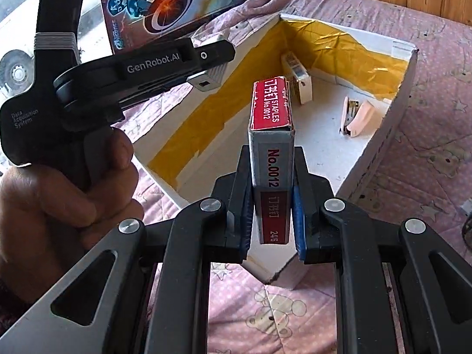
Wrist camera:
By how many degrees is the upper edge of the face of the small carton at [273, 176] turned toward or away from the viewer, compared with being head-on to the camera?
42 degrees toward

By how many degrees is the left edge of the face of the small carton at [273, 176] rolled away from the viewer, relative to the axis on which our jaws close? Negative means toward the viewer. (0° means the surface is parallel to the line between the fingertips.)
0

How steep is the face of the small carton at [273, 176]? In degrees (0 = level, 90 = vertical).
69 degrees

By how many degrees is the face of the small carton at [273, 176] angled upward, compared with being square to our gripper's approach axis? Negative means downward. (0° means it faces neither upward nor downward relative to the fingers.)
-7

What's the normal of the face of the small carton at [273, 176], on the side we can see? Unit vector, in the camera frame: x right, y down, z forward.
x=-0.11, y=0.67, z=-0.74

